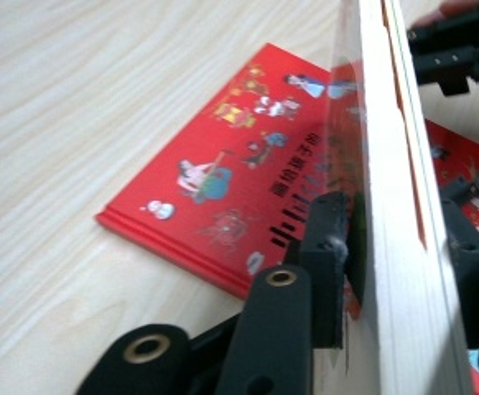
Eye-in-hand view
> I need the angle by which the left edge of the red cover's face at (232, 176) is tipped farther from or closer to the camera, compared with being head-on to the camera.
farther from the camera by 4°
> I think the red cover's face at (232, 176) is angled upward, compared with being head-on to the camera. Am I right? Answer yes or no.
yes
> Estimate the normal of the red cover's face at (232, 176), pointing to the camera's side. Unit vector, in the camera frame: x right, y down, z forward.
(-0.05, -0.49, -0.87)
